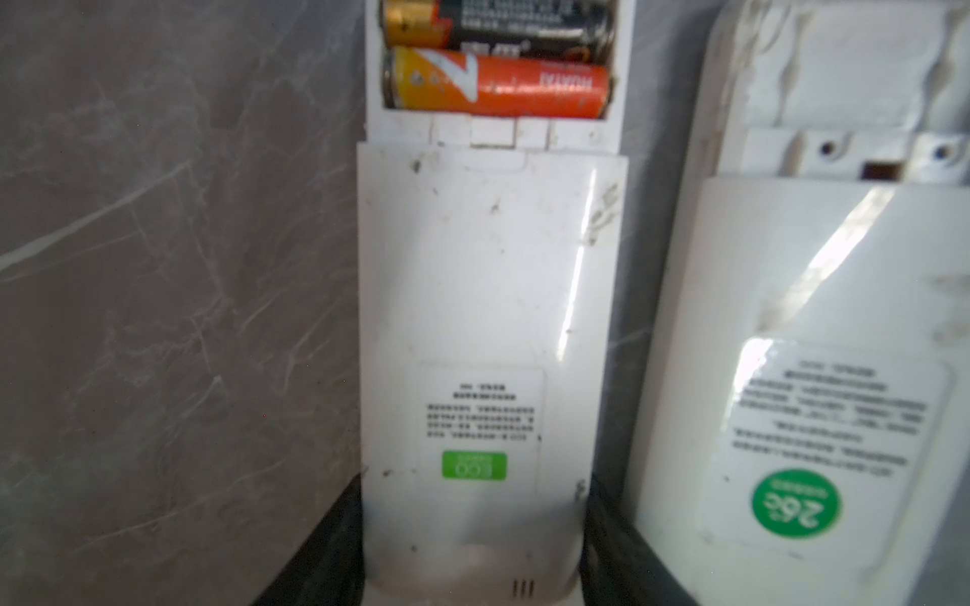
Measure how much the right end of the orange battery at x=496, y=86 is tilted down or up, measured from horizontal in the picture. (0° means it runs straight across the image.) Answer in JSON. {"direction": "down", "degrees": 6}
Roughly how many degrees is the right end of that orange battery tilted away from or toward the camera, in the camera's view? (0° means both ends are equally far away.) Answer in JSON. {"direction": "away", "degrees": 3}
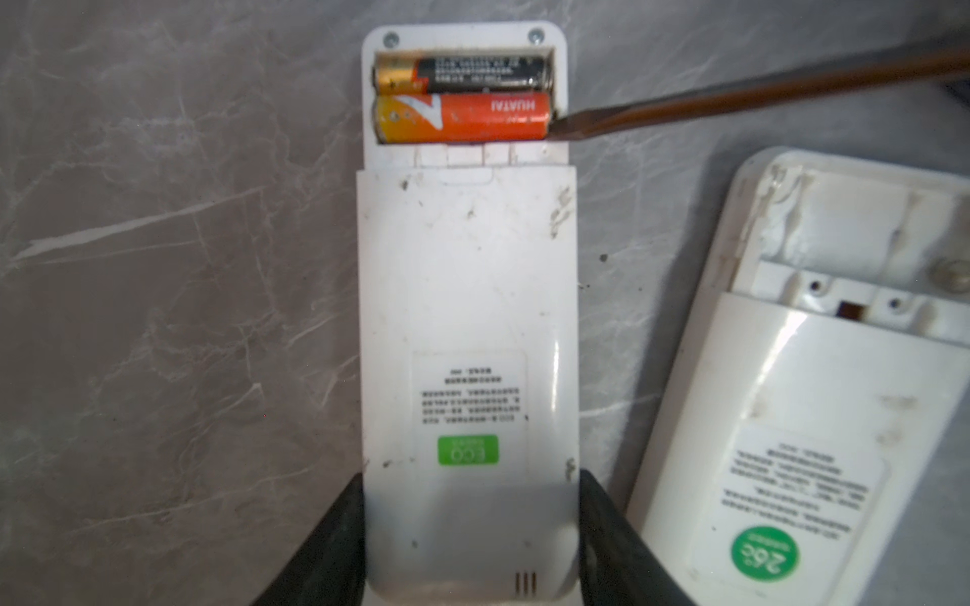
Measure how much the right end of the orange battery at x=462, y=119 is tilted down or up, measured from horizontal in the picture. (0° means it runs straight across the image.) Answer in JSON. {"direction": "up", "degrees": 2}
